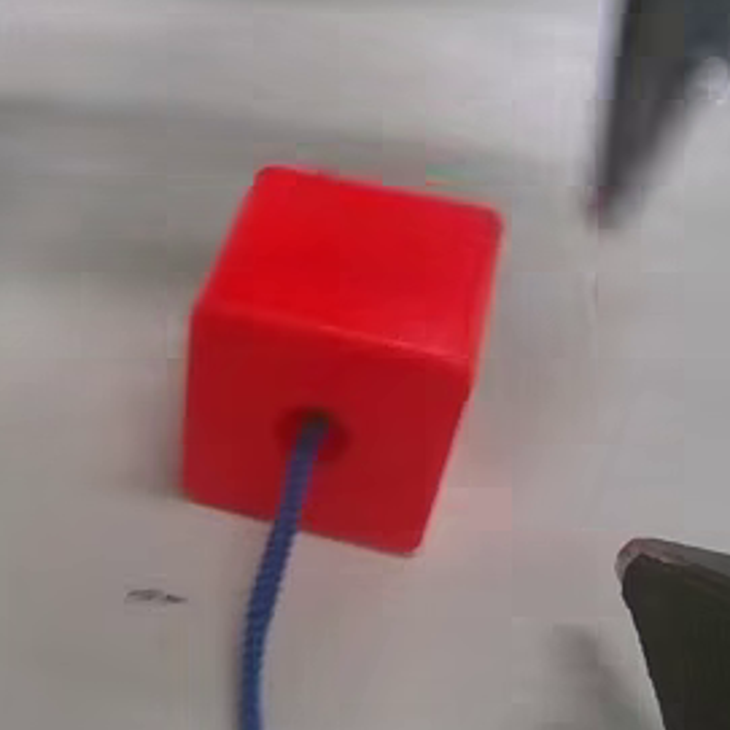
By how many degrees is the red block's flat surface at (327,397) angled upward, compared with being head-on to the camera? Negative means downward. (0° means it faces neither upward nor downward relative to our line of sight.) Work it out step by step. Normal (right, down, forward): (-0.15, 0.55, -0.82)
Result: -36
